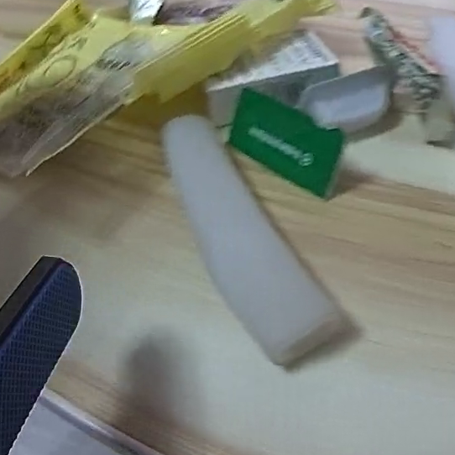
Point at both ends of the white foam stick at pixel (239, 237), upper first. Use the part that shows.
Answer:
(173, 119) and (309, 352)
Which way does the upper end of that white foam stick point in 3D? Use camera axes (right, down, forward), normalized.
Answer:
x=-0.37, y=-0.67, z=0.65
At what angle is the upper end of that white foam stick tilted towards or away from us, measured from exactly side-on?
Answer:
42° away from us.
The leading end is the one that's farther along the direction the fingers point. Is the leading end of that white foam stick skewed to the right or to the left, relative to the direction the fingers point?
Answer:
To the left.
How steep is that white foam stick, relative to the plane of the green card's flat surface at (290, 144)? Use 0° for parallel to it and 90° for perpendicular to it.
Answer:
17°.
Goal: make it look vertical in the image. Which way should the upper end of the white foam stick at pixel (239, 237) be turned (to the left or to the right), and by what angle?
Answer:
Turn it 30° to the right.
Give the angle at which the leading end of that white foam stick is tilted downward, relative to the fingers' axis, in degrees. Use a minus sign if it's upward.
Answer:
-20
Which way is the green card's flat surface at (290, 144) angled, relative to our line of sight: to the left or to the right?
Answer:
To the left.
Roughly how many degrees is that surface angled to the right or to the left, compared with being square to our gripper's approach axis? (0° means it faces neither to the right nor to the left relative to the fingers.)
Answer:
37° to the left.
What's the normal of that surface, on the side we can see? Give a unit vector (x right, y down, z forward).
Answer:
x=-0.69, y=0.12, z=-0.71
